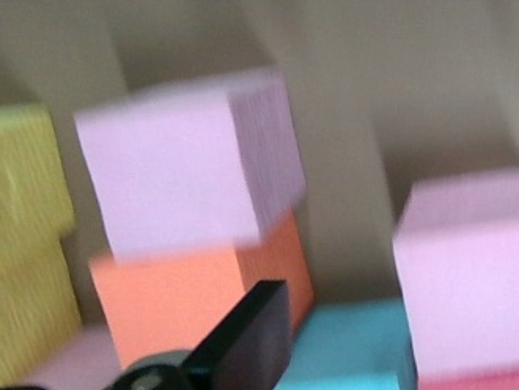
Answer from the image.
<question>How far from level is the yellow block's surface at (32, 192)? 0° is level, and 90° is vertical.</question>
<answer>90°</answer>
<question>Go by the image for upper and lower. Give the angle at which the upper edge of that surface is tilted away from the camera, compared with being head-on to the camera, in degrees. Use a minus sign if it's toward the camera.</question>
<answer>3</answer>
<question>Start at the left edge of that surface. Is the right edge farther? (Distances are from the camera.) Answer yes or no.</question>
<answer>yes</answer>
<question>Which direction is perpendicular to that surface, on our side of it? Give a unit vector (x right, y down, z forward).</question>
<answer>(0.91, -0.05, -0.41)</answer>
